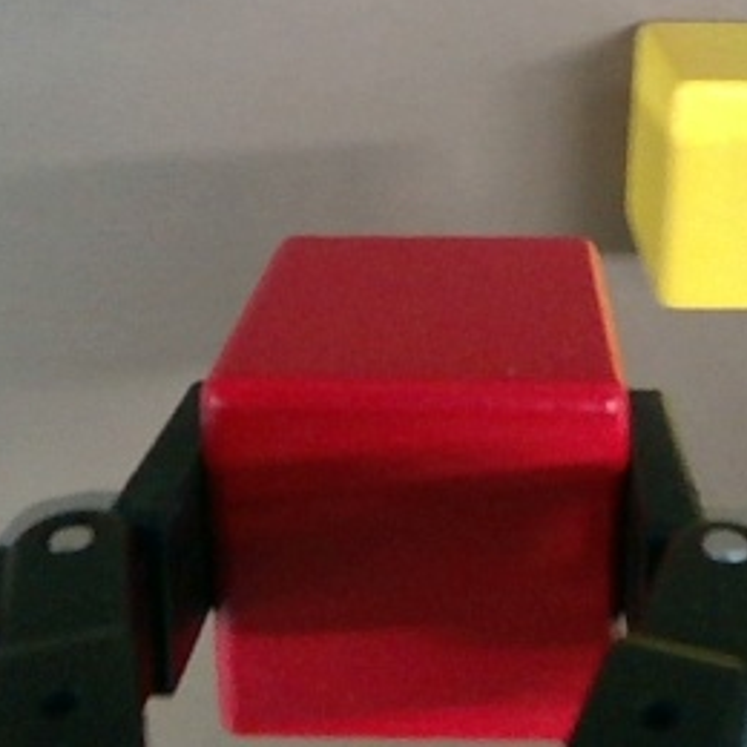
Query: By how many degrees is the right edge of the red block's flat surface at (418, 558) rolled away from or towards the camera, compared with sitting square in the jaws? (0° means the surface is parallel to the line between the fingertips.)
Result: Towards by 1 degree.
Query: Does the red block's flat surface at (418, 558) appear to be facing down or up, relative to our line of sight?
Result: Down.
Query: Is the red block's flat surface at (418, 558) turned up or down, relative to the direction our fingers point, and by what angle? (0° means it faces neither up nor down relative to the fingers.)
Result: Down by 5 degrees.
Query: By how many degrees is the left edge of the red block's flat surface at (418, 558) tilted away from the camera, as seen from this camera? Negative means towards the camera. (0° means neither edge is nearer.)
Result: 5
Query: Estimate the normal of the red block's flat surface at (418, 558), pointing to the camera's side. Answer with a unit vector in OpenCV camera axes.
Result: (-0.11, 0.43, -0.90)
